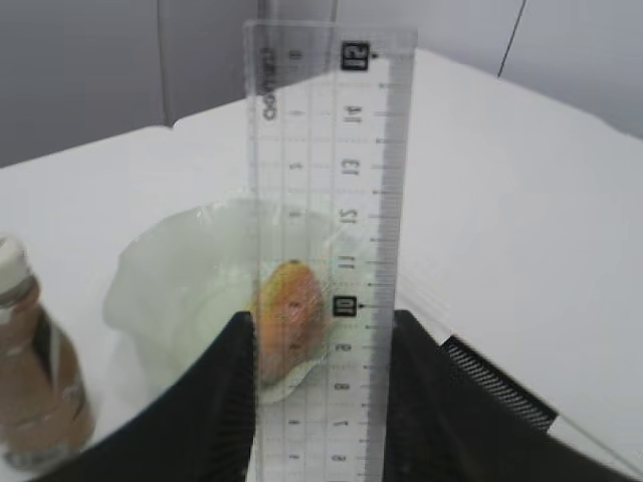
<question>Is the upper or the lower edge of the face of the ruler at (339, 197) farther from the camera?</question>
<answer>lower</answer>
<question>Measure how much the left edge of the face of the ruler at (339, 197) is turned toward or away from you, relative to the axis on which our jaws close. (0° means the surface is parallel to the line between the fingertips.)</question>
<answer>3° away</answer>
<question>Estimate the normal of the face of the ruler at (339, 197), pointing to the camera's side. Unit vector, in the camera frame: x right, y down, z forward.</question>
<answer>x=-0.02, y=0.36, z=-0.93</answer>
